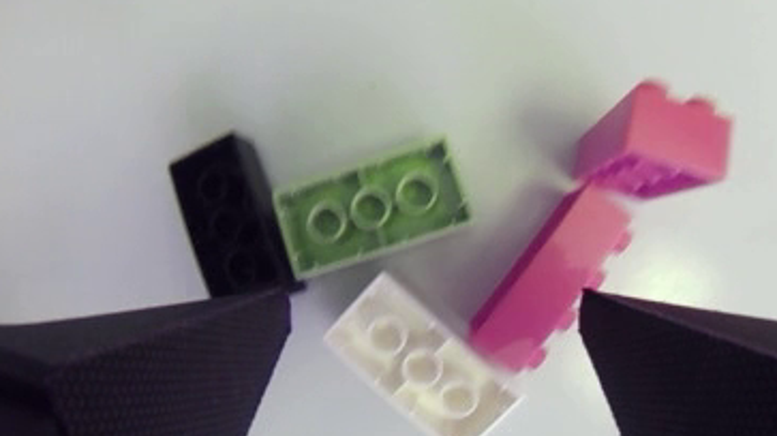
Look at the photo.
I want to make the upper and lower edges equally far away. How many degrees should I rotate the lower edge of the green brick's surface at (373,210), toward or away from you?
Turn it 7° away from me.

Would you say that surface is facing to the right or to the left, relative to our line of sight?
To the left.

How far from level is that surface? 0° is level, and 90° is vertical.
2°.

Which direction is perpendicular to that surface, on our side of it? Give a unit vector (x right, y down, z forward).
(-0.14, -0.10, -0.98)

